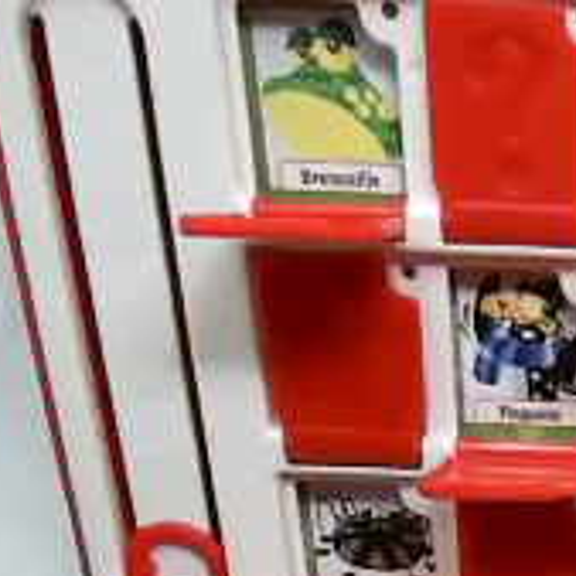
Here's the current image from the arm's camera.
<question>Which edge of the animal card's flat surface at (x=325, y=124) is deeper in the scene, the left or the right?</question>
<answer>The left edge.</answer>
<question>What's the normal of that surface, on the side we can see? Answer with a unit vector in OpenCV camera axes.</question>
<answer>[-0.31, 0.19, -0.93]</answer>
